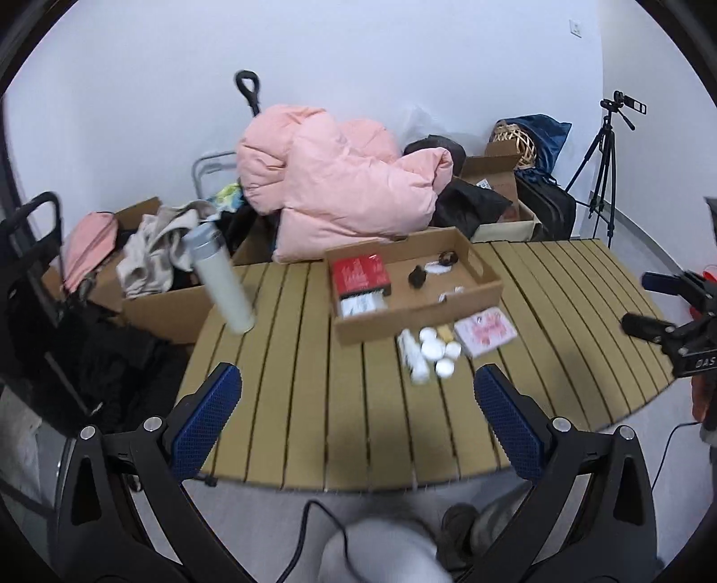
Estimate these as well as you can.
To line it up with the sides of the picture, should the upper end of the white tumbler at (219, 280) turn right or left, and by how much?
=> Turn it 26 deg right.
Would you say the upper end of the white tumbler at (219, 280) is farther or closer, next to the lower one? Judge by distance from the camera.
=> Closer.
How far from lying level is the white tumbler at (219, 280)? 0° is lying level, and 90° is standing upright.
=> 89 deg.
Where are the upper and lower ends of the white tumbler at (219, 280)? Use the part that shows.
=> (196, 227) and (247, 331)
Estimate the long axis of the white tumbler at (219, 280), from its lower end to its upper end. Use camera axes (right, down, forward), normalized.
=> x=-0.08, y=-0.73, z=-0.68
